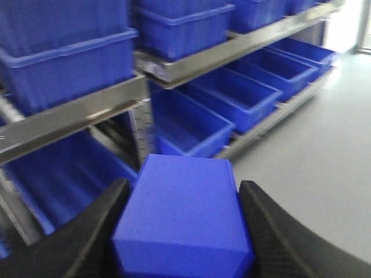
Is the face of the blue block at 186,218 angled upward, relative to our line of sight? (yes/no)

Yes

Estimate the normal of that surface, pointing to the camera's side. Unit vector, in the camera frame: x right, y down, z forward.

[0.03, -0.93, -0.37]

